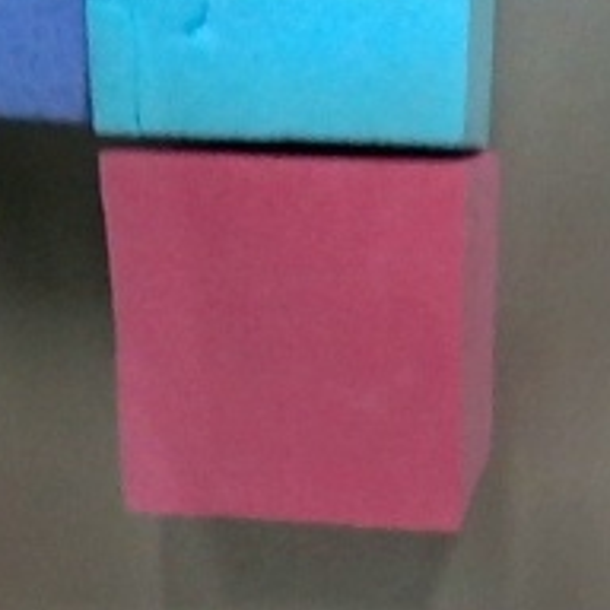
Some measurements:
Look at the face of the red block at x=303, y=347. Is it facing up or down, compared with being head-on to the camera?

down

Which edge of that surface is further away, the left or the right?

the left edge

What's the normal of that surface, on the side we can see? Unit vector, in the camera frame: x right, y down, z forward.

[-0.21, 0.13, -0.97]

